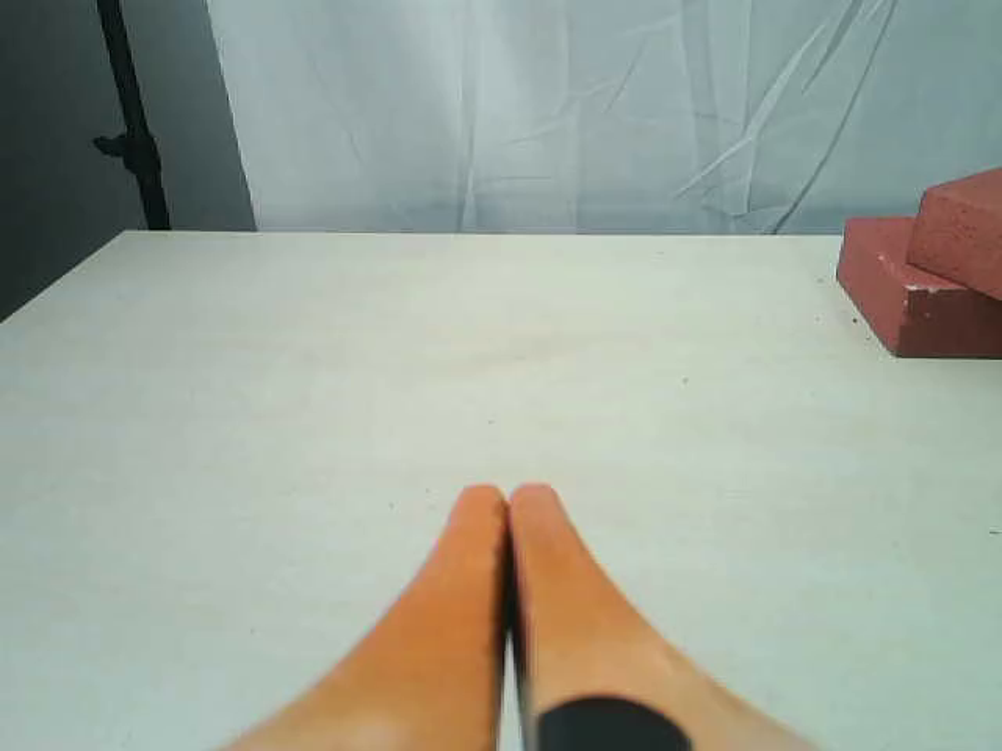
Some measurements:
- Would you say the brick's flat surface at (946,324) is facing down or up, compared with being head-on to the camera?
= down
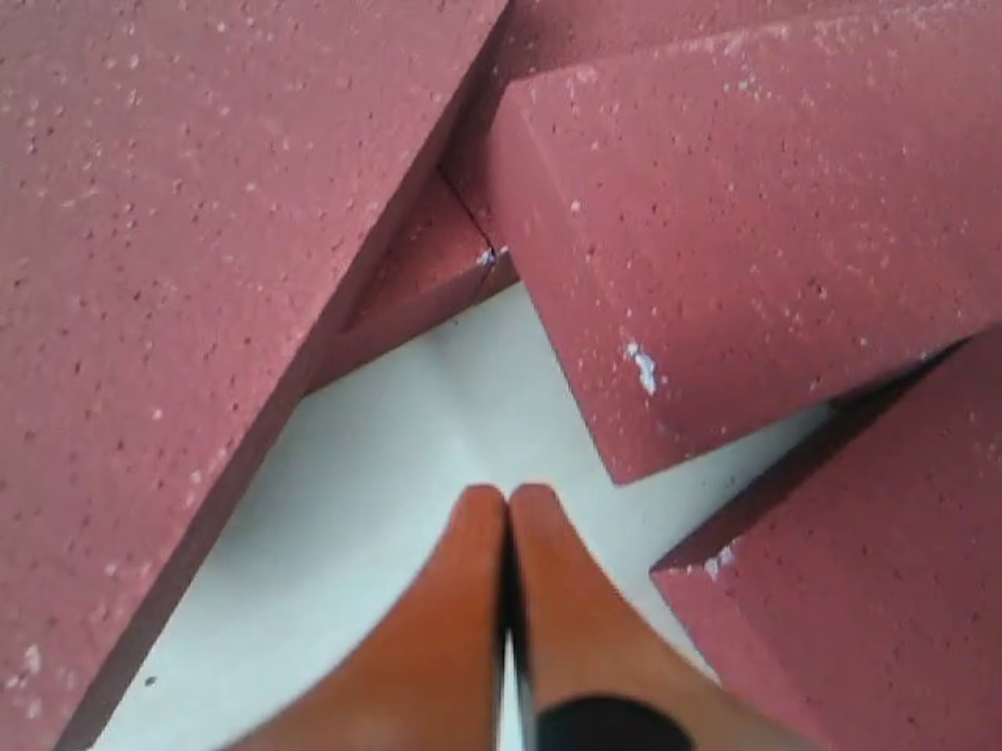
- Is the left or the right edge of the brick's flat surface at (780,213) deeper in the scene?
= right
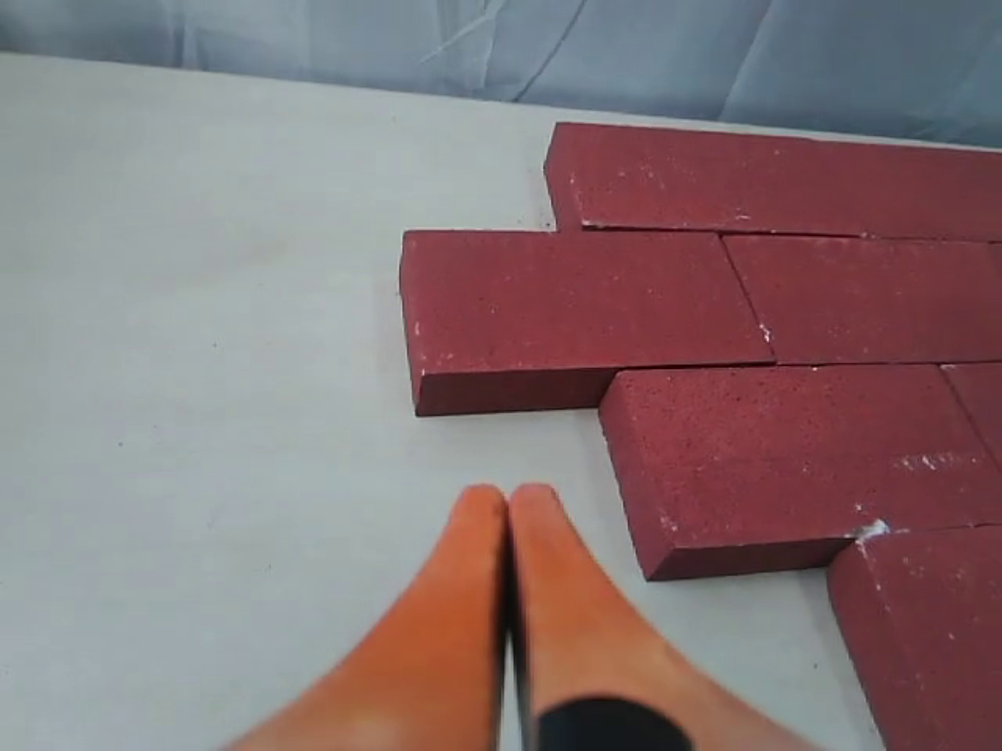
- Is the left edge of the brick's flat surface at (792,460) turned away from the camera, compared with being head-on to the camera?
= no
